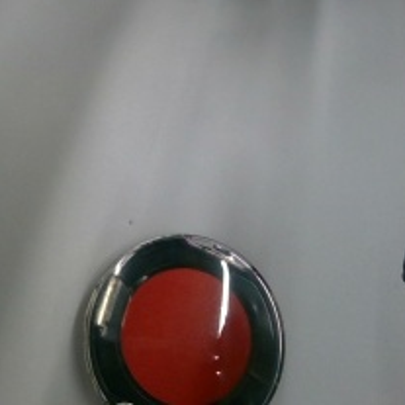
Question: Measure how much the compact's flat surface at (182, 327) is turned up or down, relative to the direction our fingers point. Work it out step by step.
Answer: Normal (right, down, forward): (0.18, -0.37, -0.91)
Fingers: (-0.09, -0.37, 0.92)
Result: up by 44°

